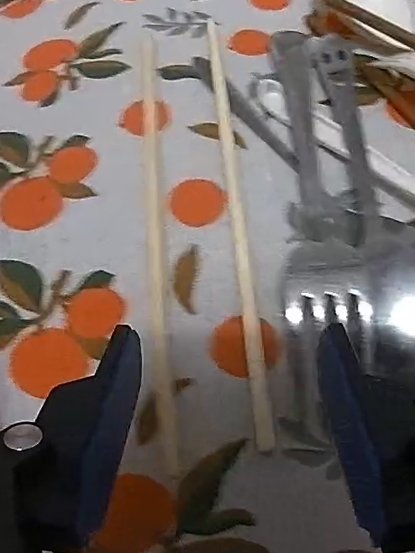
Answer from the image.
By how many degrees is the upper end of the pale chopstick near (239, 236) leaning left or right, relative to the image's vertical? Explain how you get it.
Ends: upper (210, 19); lower (267, 452)
Result: left by 7°
